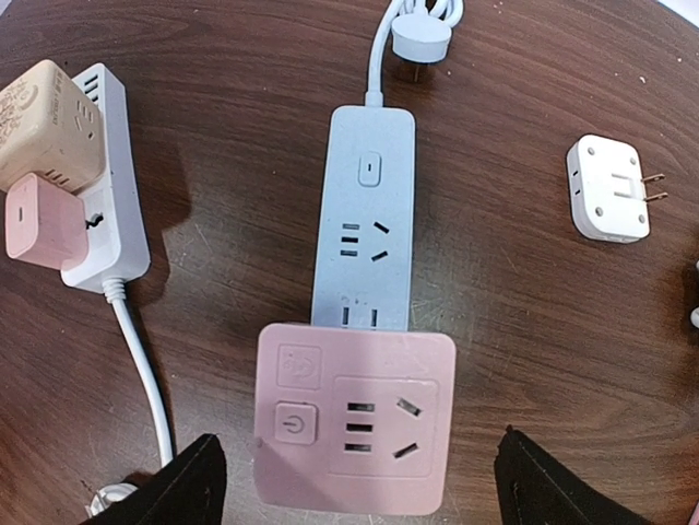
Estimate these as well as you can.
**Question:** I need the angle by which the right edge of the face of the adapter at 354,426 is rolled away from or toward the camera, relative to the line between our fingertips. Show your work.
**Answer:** Normal (right, down, forward): x=-0.05, y=-0.16, z=-0.99
Line between the fingertips: x=1.00, y=-0.02, z=-0.03
Result: toward the camera by 1 degree

